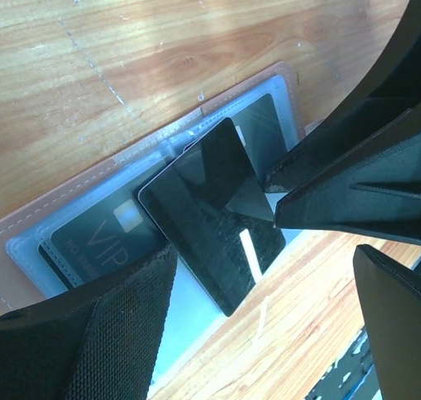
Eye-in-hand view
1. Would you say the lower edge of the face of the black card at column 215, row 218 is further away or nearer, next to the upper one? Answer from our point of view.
further away
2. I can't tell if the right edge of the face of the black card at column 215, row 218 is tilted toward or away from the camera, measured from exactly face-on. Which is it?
away
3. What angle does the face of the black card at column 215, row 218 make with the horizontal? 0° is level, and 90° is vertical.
2 degrees
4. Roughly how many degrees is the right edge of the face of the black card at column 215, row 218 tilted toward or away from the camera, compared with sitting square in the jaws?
44 degrees away
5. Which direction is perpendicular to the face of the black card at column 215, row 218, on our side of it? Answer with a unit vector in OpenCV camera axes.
x=0.57, y=0.25, z=-0.78
